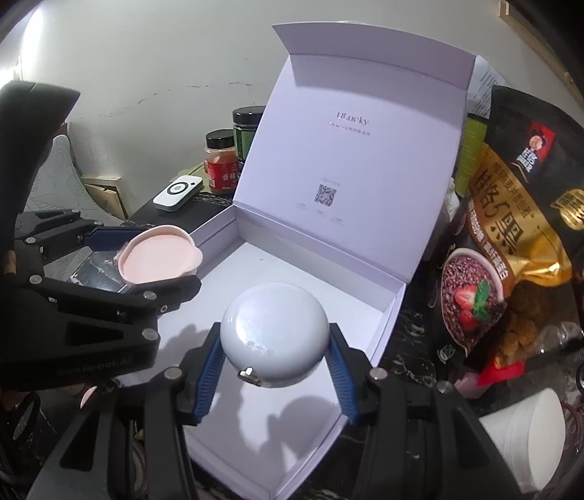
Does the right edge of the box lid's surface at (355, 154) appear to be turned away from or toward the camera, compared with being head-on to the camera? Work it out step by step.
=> Normal (right, down, forward): [-0.42, 0.07, -0.90]
Result: Toward
